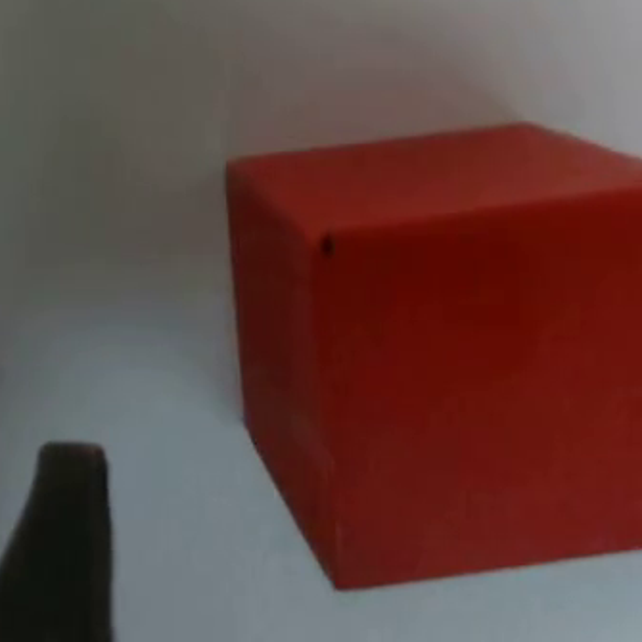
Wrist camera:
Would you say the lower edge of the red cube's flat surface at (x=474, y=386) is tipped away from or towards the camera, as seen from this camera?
Away.
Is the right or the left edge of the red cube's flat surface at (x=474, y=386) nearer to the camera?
Left.
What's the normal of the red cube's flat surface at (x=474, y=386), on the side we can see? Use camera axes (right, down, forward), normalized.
x=0.26, y=0.26, z=-0.93
